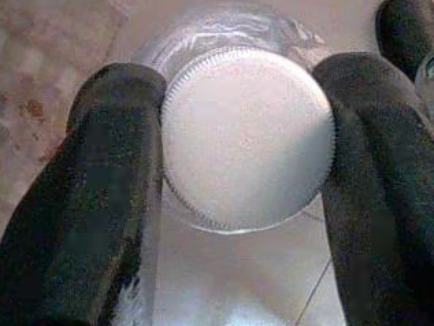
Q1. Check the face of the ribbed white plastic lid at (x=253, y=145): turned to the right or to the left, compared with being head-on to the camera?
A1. Right.

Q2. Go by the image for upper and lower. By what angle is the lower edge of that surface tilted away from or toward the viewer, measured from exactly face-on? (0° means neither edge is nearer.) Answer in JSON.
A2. {"direction": "away", "degrees": 26}

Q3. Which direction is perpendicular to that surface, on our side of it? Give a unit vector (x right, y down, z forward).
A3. x=0.10, y=0.46, z=-0.88

